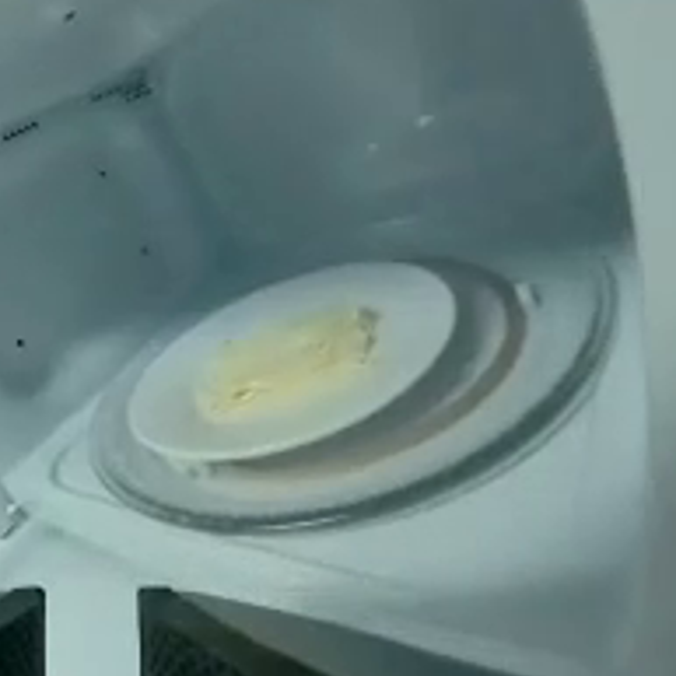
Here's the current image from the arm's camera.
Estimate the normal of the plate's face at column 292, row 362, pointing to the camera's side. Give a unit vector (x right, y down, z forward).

[-0.32, -0.81, -0.50]

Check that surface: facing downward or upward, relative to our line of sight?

Up.

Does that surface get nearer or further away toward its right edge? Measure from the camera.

Nearer.

